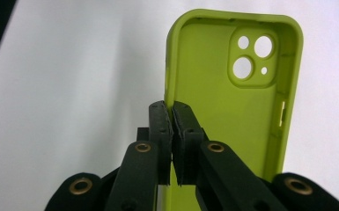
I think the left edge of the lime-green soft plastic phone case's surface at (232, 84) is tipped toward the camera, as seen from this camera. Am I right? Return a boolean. true
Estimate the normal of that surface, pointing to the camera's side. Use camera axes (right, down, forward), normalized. (0.21, 0.17, -0.96)
